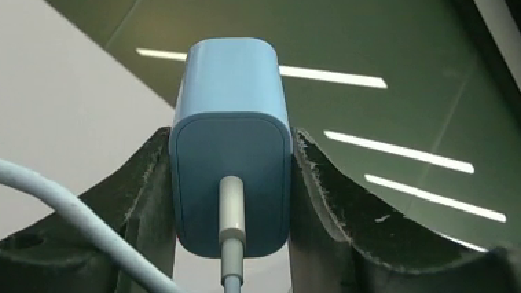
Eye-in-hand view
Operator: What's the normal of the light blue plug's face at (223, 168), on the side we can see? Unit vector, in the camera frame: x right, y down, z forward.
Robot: x=0.07, y=0.43, z=-0.90
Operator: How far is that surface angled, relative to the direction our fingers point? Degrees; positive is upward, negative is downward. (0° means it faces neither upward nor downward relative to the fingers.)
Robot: 32
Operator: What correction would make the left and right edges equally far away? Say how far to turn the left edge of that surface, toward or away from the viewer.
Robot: turn it away from the viewer by 1 deg
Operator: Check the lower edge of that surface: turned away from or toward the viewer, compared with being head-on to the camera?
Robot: away from the viewer
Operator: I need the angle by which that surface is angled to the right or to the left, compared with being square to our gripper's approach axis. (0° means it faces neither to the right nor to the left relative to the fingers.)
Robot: to the right by 2 deg
